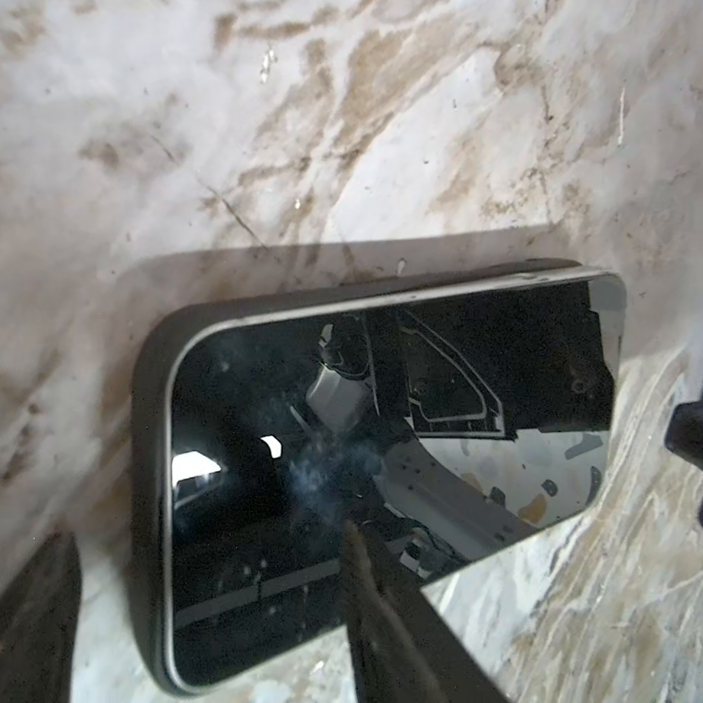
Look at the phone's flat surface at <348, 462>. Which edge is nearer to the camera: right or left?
Left.
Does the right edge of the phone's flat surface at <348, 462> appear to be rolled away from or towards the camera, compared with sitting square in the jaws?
Away.
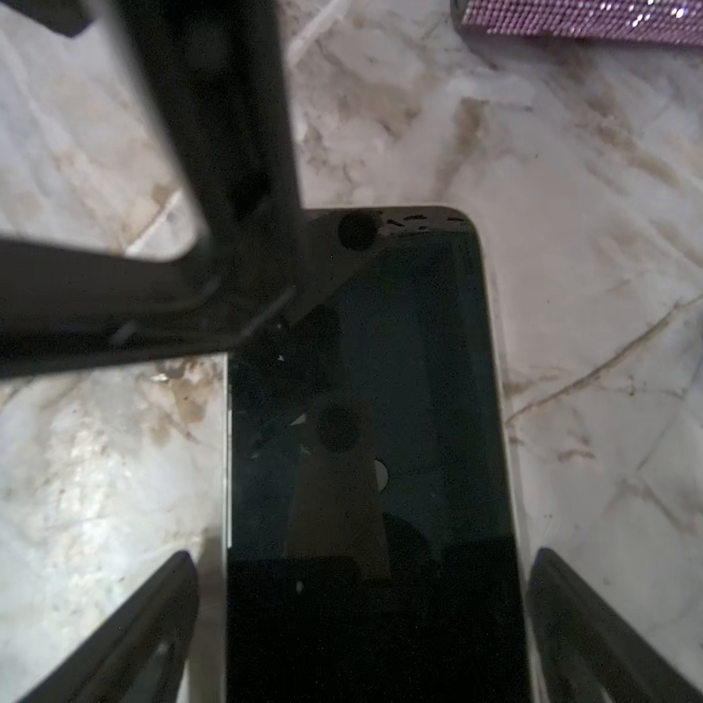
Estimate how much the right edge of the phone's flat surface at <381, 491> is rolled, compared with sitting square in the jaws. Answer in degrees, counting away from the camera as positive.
4
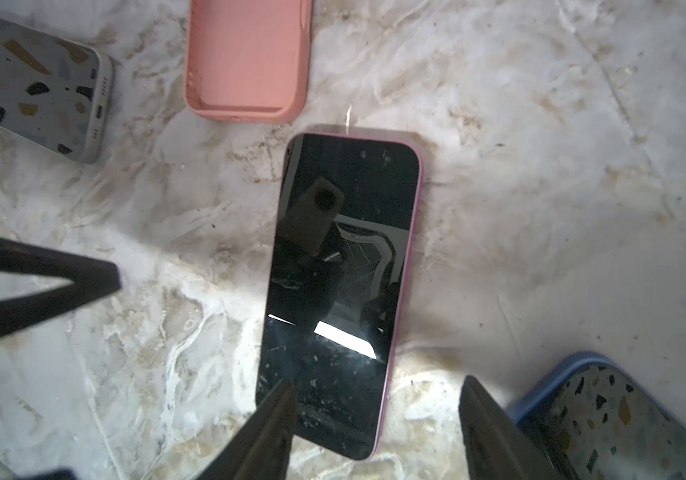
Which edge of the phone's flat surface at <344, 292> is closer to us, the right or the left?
Right.
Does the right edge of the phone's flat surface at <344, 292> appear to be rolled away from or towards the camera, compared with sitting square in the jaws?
Towards.
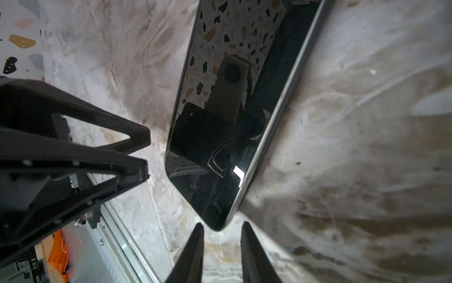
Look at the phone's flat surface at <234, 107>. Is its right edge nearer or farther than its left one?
Nearer.
